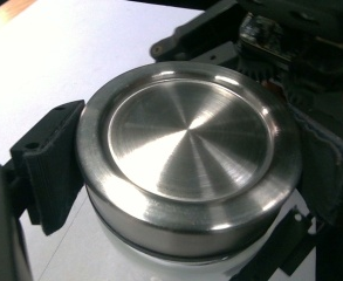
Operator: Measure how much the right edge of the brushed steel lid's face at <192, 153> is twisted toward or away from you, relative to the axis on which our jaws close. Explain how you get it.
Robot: Normal (right, down, forward): [0.01, -0.59, -0.81]
Line between the fingertips: [1.00, 0.00, 0.02]
Result: 0 degrees
